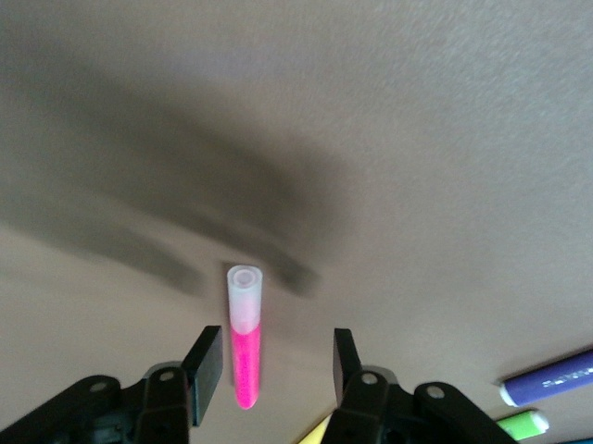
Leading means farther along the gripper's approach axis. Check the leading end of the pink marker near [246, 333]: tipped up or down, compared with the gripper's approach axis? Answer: down
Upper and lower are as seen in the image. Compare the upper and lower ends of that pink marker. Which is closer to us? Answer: the upper end
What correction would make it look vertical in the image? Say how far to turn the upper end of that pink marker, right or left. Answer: 0 degrees
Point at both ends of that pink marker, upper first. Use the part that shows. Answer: [246, 265] and [246, 409]
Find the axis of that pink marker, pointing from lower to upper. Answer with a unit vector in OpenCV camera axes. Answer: x=0.09, y=-0.77, z=-0.64
